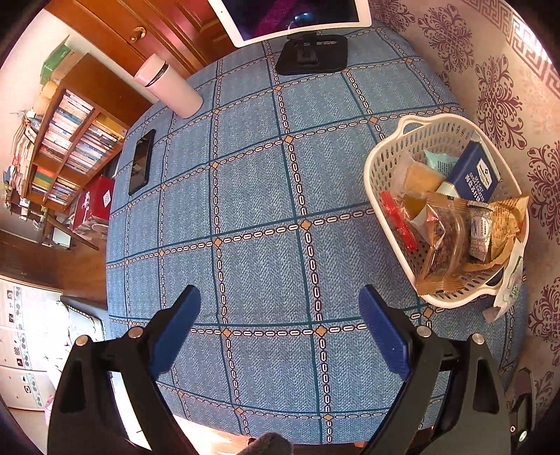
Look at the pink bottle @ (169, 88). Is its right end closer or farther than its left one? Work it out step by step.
Ends: right (195, 113); left (142, 63)
Axis, left to right (right, down, forward): (0.29, 0.19, 0.94)
Result: Farther
